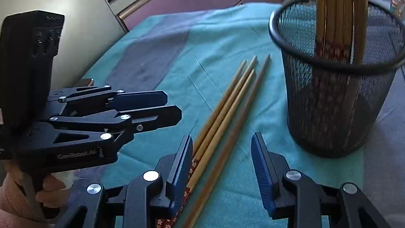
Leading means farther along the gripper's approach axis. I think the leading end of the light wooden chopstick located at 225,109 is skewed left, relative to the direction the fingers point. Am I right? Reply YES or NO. NO
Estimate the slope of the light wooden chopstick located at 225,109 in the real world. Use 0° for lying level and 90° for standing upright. 2°
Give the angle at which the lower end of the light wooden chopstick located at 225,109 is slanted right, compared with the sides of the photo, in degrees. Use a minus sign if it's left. -30
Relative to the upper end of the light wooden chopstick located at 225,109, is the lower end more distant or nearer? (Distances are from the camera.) Nearer
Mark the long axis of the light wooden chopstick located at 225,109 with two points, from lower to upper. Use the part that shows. 194,161 and 256,56
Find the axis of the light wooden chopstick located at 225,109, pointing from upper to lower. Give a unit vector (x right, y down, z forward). x=-0.50, y=0.77, z=-0.39
